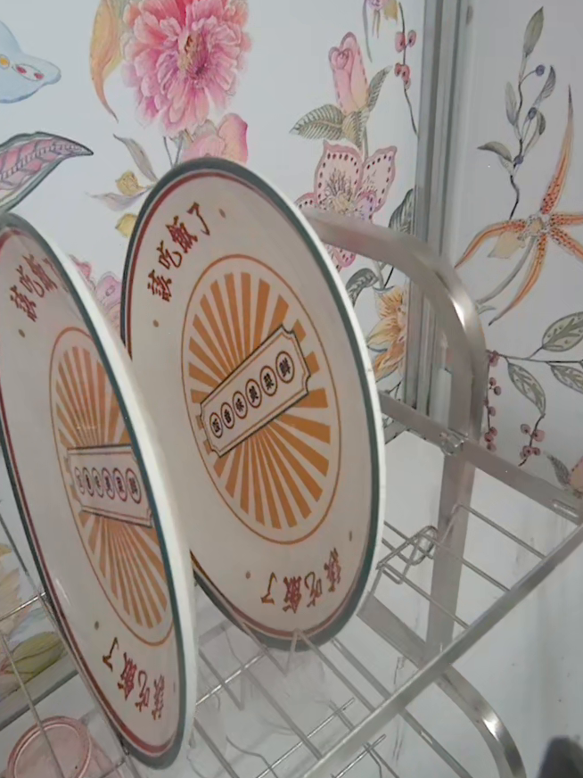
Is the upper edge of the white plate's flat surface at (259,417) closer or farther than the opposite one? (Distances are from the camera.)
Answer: closer
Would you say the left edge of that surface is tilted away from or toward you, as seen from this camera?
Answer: away
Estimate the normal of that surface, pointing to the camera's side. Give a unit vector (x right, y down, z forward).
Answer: [-0.78, 0.19, -0.59]
